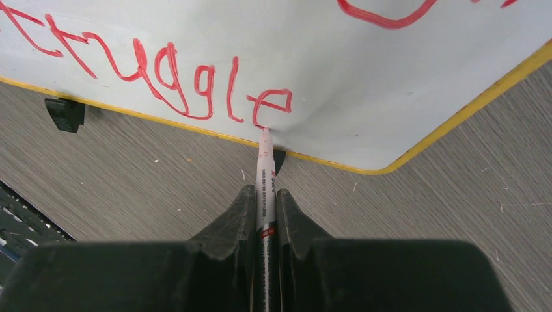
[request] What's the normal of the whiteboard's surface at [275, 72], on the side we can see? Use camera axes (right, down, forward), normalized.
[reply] [-0.22, 0.88, -0.42]
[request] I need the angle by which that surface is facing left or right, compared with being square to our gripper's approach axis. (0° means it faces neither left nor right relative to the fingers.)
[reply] left by 13°
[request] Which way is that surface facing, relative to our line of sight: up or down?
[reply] down
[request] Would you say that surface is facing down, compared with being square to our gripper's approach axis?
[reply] yes
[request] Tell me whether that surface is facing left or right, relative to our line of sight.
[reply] left
